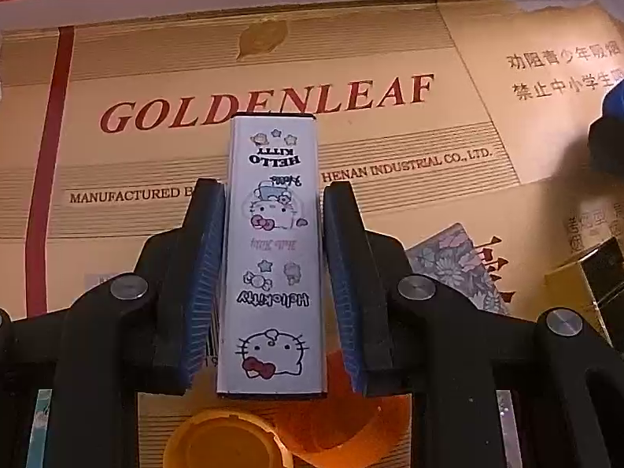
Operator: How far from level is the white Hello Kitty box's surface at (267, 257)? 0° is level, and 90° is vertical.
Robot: 2 degrees.
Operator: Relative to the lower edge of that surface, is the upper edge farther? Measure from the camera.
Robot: Yes.
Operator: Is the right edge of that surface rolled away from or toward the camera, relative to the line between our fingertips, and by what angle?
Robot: 0 degrees.
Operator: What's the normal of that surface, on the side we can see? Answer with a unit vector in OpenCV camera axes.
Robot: (0.08, -0.29, -0.95)
